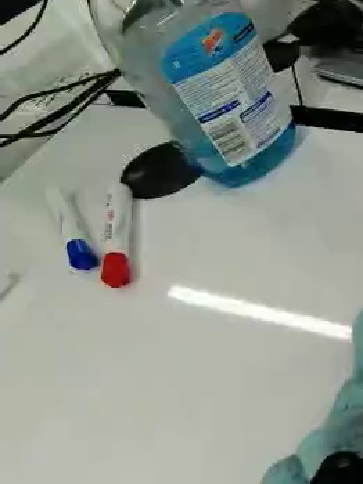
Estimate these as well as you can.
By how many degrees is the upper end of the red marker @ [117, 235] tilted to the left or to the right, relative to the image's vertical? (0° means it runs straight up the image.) right by 2°
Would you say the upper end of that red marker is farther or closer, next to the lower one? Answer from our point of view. farther
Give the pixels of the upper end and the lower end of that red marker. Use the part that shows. [120, 183] and [116, 287]
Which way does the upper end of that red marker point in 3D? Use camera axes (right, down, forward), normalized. [0.00, -0.70, 0.71]
